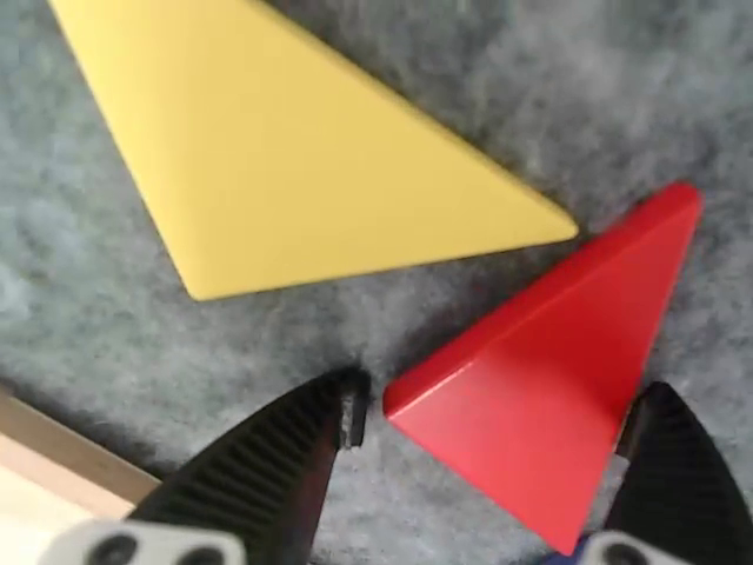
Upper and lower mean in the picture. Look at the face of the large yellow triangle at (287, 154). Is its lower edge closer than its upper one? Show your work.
Normal (right, down, forward): x=0.01, y=0.51, z=-0.86
Result: No

